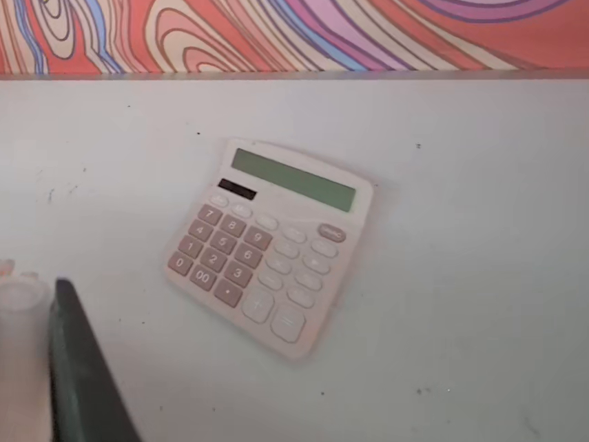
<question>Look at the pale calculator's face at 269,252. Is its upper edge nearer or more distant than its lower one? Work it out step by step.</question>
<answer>Normal (right, down, forward): [-0.10, -0.53, -0.84]
Result: more distant</answer>
